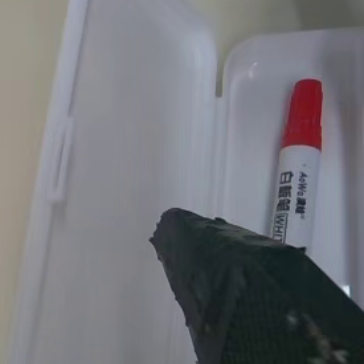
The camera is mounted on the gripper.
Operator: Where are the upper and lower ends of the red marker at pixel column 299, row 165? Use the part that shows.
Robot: column 309, row 79 and column 288, row 248
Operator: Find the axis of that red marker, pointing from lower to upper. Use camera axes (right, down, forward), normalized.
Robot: x=0.16, y=-0.91, z=0.39
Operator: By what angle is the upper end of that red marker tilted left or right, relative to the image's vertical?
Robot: 7 degrees right.
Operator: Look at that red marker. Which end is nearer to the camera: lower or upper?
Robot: Lower.
